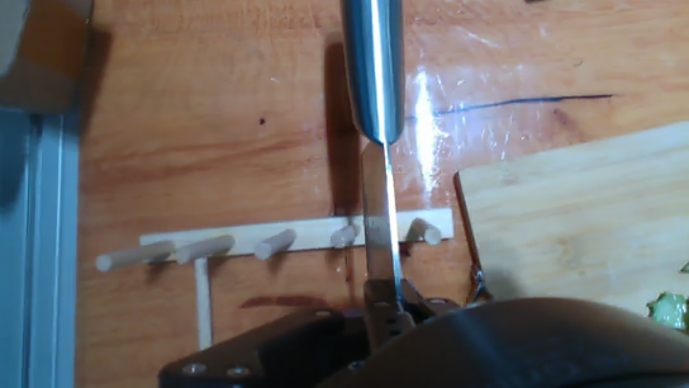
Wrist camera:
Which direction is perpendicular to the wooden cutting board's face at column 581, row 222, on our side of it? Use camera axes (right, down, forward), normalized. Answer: (-0.07, -0.03, -1.00)
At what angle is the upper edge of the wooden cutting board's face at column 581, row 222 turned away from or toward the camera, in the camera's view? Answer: 0°
